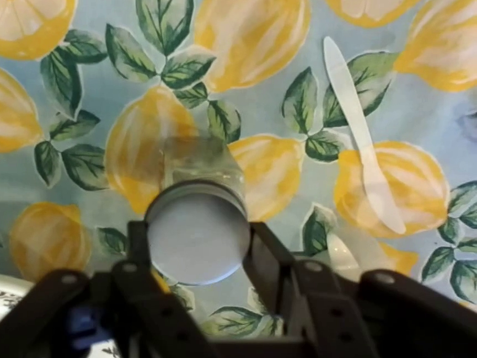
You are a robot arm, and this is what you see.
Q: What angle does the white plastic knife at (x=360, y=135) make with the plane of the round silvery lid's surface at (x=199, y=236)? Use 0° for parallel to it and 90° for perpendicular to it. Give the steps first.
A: Ends: upper (x=327, y=36); lower (x=393, y=235)
Axis, lower to upper (right, down, forward): (-0.37, -0.85, -0.37)
Other normal: (0.16, 0.12, -0.98)
Result: 12 degrees
